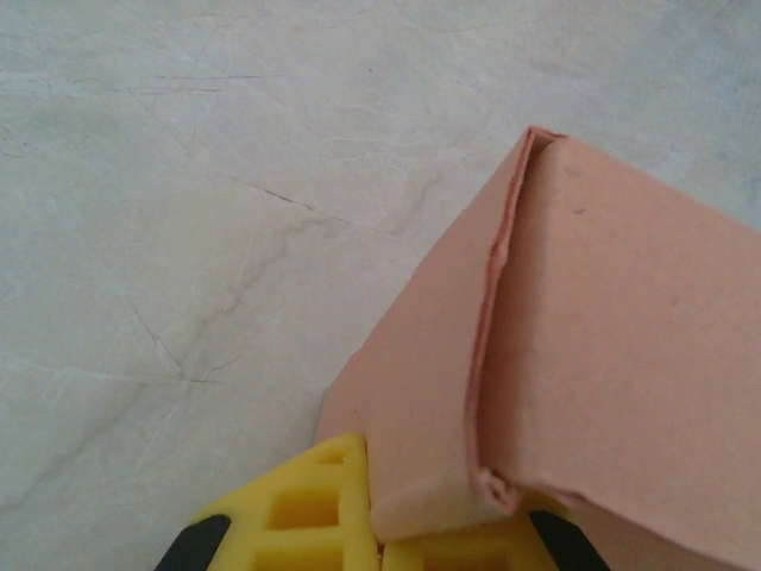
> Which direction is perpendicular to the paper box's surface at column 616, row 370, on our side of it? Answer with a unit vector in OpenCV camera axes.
[0.36, -0.32, -0.88]
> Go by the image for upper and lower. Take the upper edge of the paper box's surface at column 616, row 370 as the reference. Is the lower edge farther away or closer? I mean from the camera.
Closer.
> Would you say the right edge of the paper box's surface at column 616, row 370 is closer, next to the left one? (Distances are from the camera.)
No.
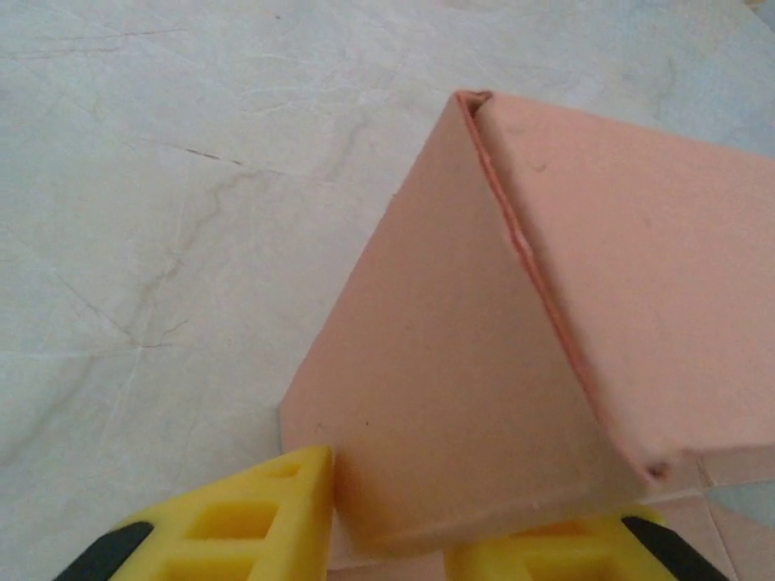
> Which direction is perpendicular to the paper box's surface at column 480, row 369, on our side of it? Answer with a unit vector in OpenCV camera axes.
[-0.88, -0.03, -0.47]
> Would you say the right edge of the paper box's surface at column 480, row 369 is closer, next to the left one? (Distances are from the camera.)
Yes.
